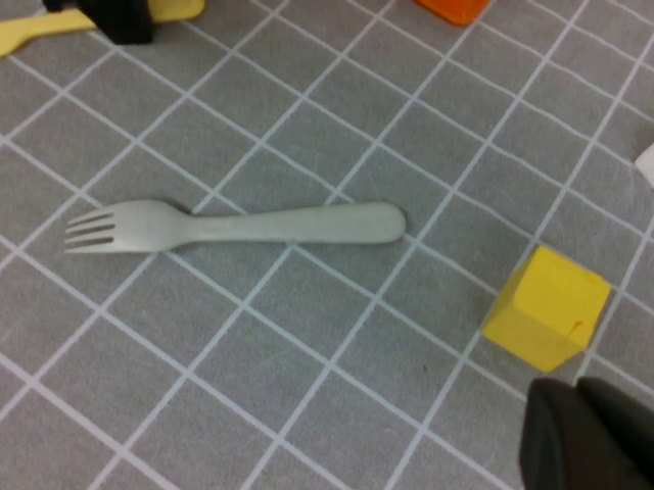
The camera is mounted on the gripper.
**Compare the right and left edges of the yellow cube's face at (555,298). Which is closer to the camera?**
the left edge

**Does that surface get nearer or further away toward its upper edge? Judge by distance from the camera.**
further away

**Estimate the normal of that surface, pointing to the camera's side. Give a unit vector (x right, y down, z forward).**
[0.16, -0.44, -0.88]

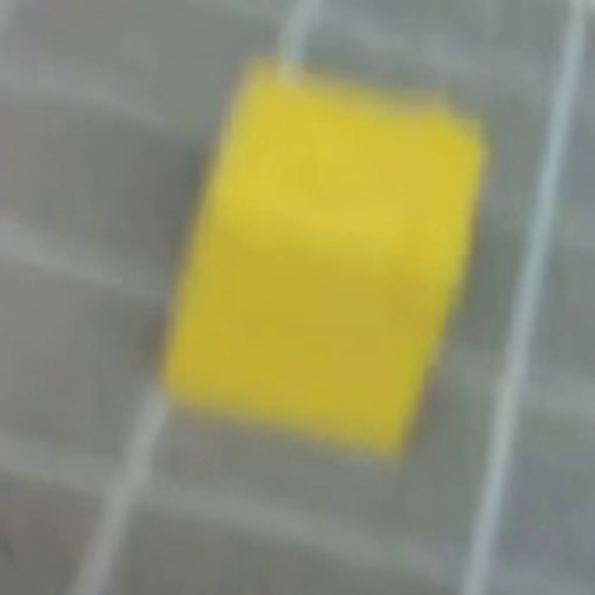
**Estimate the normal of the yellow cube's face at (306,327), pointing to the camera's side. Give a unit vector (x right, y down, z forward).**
[-0.16, 0.65, -0.74]

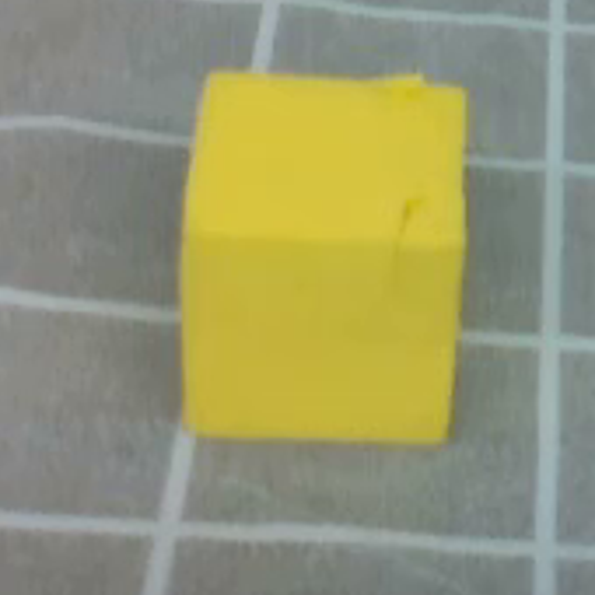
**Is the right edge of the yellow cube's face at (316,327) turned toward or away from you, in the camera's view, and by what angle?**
4 degrees toward me

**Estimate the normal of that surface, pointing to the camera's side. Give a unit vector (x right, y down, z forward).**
[-0.06, 0.66, -0.75]

